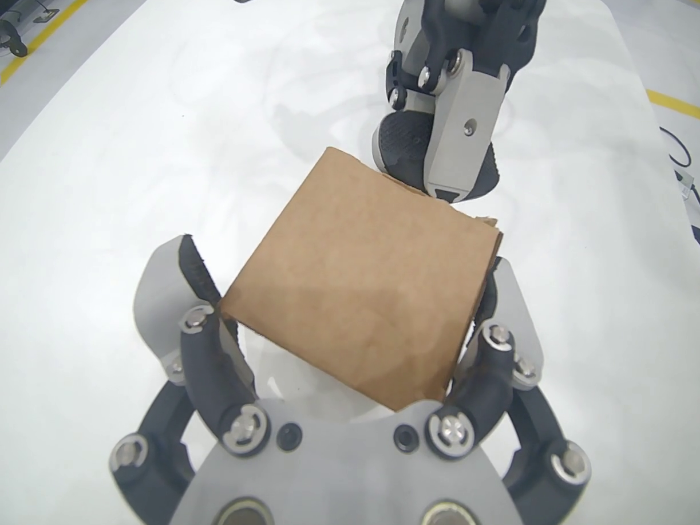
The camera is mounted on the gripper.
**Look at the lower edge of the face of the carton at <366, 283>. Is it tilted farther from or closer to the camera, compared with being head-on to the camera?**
closer

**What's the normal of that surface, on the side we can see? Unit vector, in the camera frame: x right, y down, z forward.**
x=0.06, y=-0.36, z=-0.93

